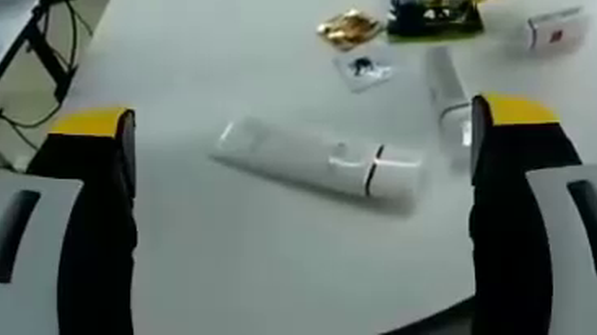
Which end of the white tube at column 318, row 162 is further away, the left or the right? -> The left end.
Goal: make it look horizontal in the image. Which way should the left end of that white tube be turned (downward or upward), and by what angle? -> Turn it downward by 13°.
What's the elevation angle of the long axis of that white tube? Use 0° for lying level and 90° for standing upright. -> 11°.
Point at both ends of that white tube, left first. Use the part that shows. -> column 219, row 133 and column 420, row 179
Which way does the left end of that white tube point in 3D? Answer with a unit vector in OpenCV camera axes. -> [-0.80, -0.24, 0.55]
